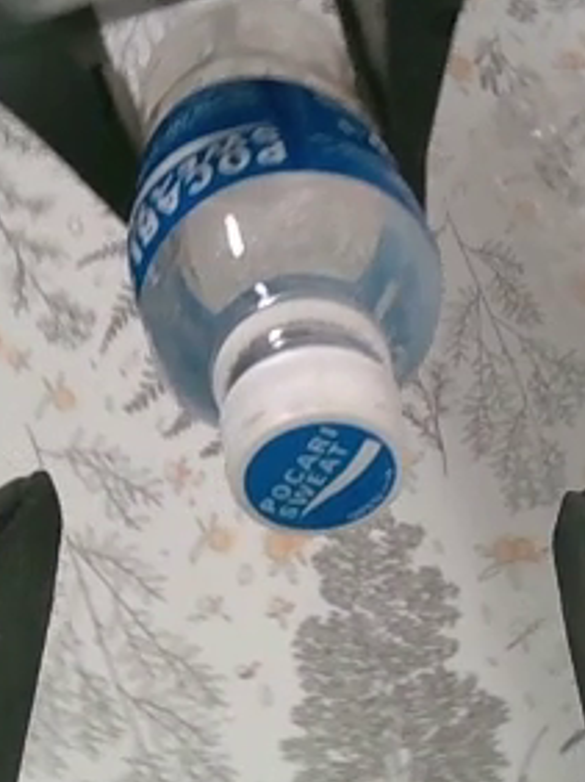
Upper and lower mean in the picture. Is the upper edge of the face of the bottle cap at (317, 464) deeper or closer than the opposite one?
closer
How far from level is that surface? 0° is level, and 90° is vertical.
59°
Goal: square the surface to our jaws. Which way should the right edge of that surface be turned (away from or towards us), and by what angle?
turn it 7° towards us
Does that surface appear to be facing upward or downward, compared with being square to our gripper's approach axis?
up
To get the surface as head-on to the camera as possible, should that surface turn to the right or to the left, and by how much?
turn it 9° left
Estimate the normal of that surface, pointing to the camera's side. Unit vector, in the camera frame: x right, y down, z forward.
[0.10, 0.60, -0.80]
